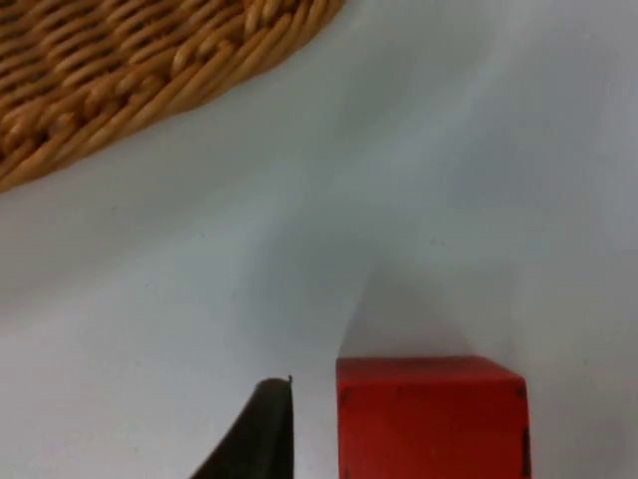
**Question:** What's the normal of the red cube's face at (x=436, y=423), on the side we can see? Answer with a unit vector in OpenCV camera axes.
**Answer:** x=-0.02, y=-0.15, z=-0.99

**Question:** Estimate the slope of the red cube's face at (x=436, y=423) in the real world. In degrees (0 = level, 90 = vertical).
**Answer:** 3°

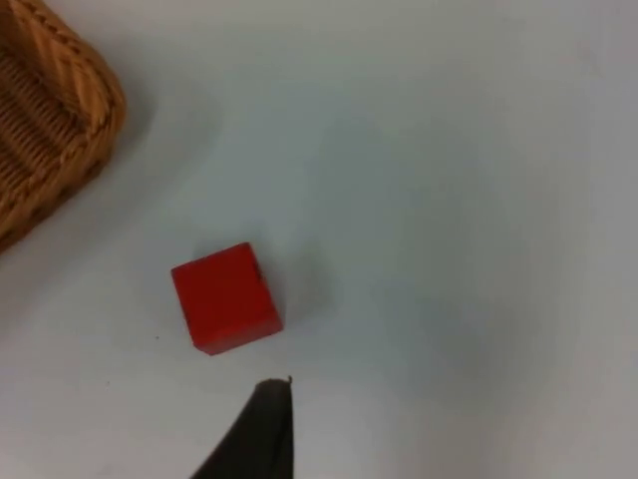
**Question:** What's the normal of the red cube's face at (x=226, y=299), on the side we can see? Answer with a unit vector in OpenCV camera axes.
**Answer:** x=-0.04, y=-0.34, z=-0.94

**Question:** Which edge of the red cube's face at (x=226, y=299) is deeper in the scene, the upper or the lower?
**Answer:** upper

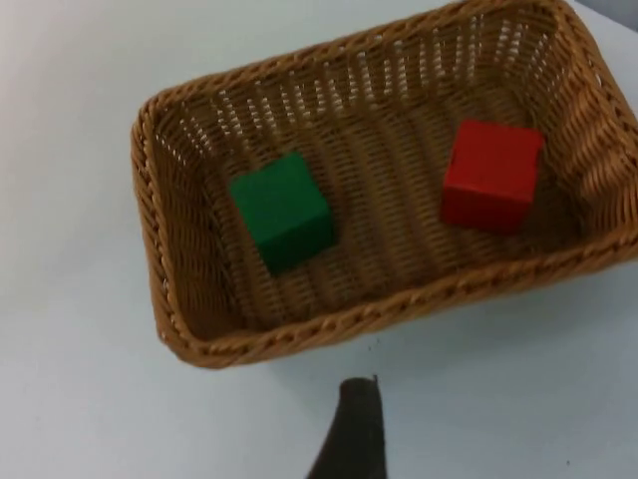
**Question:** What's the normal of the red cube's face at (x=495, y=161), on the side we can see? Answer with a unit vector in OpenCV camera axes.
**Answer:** x=-0.13, y=-0.40, z=-0.91

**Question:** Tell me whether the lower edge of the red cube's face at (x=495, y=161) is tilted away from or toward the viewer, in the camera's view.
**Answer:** toward

